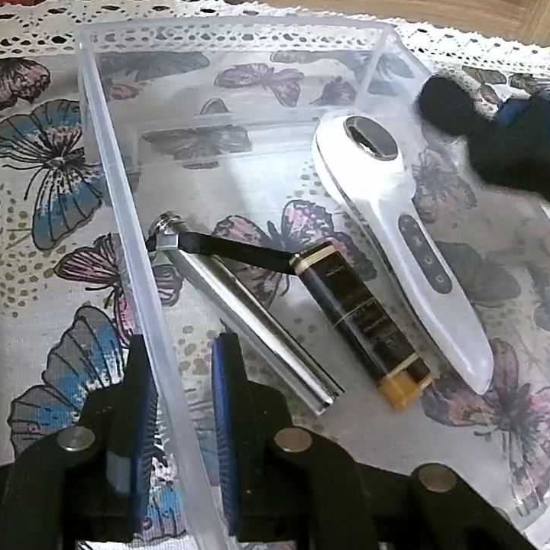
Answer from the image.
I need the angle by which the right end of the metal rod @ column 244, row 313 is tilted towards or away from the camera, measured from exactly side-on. Towards by 13 deg
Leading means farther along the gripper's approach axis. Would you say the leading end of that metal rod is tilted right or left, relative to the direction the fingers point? Left
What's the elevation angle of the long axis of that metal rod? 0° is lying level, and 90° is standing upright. 1 deg
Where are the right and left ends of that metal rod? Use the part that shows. column 336, row 401 and column 152, row 224
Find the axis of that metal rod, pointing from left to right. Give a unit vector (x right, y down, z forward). x=0.73, y=0.66, z=-0.21
